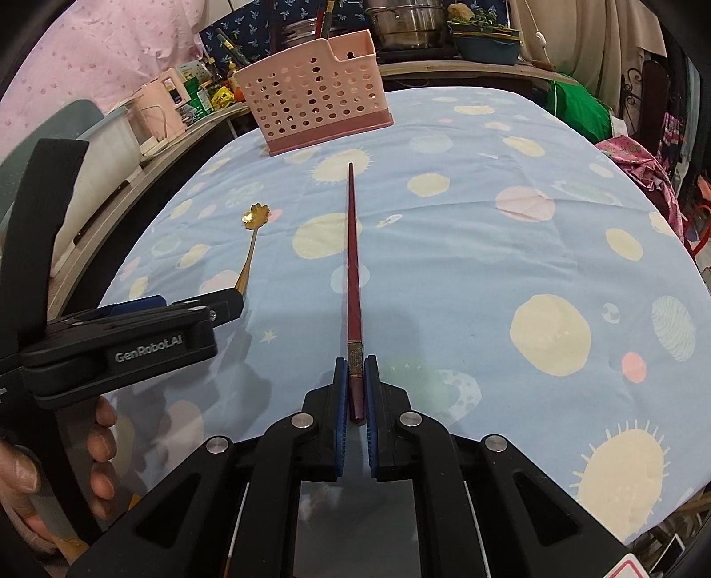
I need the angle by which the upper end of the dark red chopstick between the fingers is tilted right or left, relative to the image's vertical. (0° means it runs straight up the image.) left by 2 deg
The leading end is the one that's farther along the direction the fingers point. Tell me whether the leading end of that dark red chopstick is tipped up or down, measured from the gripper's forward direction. up
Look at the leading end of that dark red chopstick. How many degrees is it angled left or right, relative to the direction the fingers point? left by 2 deg
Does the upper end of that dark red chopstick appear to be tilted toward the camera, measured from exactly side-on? no
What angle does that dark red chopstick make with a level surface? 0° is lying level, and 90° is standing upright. 2 deg
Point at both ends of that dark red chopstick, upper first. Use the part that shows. (350, 162) and (357, 424)
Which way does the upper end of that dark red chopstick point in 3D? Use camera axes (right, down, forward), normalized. (-0.03, -0.75, 0.66)
